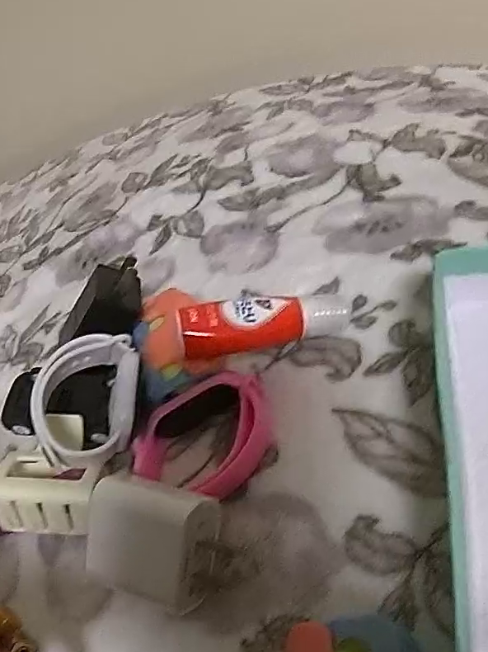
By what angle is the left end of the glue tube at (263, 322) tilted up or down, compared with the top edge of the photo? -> down by 10 degrees
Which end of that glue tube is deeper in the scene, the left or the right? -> right
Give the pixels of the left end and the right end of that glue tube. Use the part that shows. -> (178, 339) and (349, 310)
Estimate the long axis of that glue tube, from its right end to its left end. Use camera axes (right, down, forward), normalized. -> x=-0.96, y=0.17, z=-0.21
